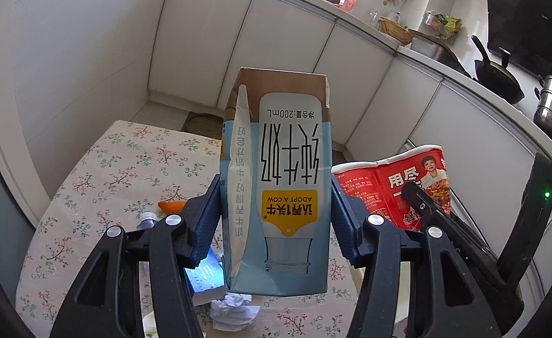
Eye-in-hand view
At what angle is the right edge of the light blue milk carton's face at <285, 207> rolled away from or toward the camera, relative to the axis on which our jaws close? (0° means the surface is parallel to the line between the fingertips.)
toward by 2°

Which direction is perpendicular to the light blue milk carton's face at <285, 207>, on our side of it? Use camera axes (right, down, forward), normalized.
[-0.02, -0.16, -0.99]

